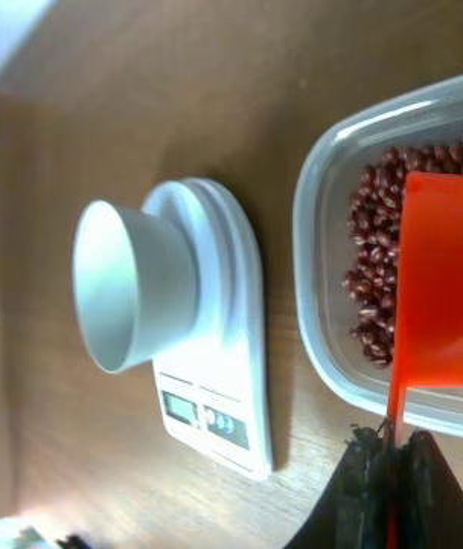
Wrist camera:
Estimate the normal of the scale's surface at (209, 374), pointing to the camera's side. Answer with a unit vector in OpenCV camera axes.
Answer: x=-0.85, y=0.18, z=-0.50
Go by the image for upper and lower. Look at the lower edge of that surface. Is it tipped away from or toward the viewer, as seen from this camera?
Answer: Away
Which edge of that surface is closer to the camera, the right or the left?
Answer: Right
